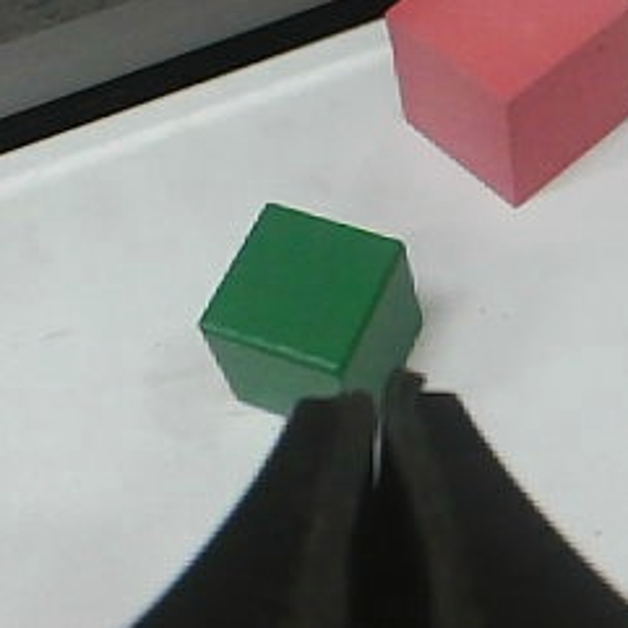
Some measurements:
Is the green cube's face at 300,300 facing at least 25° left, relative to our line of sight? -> No
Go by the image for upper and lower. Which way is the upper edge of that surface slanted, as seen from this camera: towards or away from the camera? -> Away
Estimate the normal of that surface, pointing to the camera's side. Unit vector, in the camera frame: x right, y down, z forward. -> (-0.21, -0.47, -0.86)
